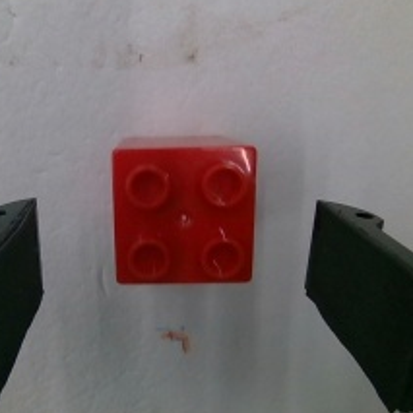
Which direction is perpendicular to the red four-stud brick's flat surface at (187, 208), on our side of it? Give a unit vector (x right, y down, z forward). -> (0.14, 0.15, -0.98)
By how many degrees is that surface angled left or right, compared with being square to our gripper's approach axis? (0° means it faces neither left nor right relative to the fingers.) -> Left by 2°.
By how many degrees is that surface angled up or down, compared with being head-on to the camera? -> Down by 9°.
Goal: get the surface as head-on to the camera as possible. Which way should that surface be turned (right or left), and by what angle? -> Turn it left by 6°.
